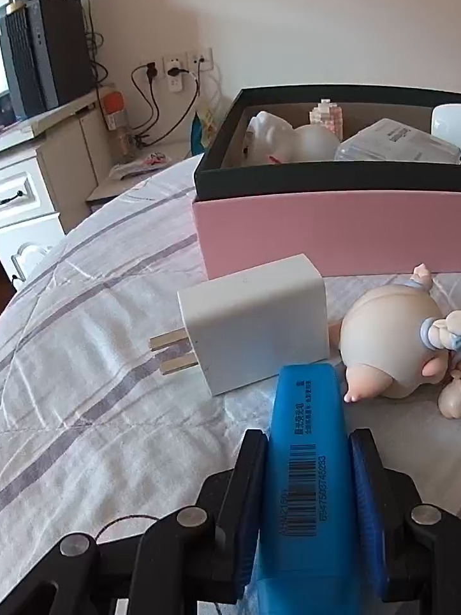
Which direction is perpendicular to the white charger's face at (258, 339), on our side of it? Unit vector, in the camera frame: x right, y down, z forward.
(0.21, 0.48, -0.85)
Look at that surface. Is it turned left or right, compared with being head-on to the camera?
right
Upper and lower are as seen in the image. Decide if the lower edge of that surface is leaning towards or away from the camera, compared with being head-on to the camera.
away from the camera
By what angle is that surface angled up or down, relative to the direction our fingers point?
down by 21 degrees
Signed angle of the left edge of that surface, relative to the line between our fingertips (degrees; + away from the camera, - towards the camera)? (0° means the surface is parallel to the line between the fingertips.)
-21
